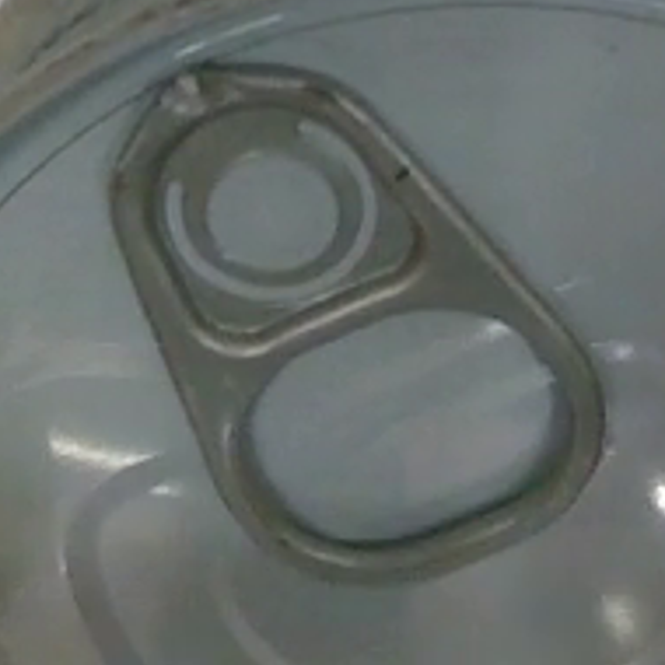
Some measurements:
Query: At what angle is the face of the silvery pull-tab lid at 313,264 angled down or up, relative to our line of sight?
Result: 38° down
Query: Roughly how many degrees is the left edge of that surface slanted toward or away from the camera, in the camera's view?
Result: 3° toward the camera
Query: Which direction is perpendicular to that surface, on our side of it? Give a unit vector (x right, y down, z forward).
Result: (0.05, 0.65, -0.76)
